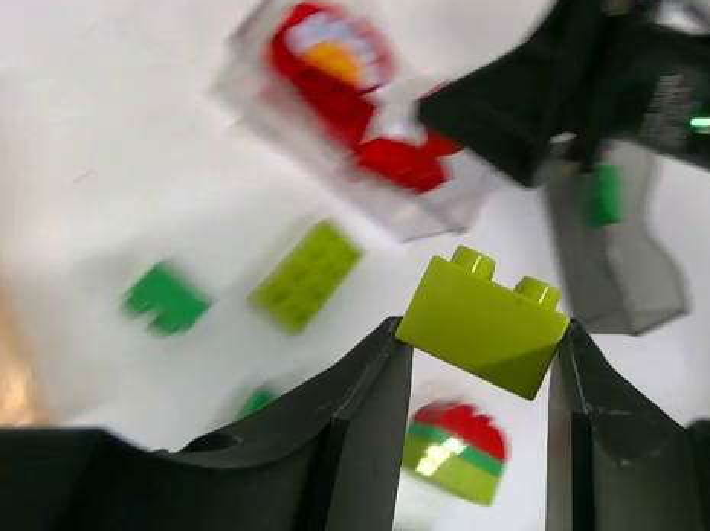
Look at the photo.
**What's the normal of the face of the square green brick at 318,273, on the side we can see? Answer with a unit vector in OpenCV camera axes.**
[0.41, -0.14, -0.90]

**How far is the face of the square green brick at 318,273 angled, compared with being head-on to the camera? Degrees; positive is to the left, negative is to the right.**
-21

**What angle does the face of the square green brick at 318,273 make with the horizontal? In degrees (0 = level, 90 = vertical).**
2°

